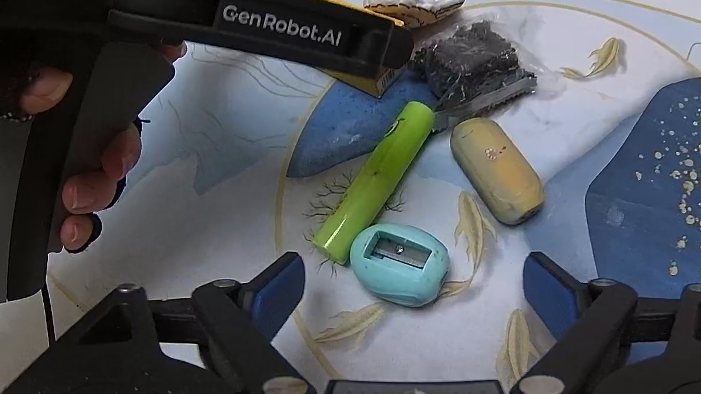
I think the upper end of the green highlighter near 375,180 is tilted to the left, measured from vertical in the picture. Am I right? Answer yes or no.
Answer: No
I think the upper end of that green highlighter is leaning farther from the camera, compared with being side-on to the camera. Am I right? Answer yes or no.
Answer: Yes
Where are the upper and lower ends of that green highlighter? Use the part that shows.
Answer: 426,105 and 324,255
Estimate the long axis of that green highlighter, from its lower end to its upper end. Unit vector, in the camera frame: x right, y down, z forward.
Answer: x=0.56, y=-0.80, z=0.23
